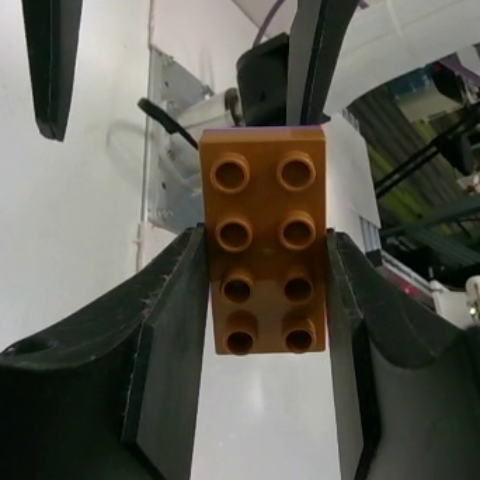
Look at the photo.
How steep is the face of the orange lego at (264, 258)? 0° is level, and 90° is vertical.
71°.
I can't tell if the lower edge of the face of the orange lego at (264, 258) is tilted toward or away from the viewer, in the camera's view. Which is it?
Away from the viewer.
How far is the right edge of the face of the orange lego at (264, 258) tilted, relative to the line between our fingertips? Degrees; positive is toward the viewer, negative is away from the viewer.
-2
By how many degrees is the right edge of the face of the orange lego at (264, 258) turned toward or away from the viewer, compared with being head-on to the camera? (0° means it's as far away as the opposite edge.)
0°.
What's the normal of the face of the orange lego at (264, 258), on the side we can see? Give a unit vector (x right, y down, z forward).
[-0.04, 0.42, -0.91]
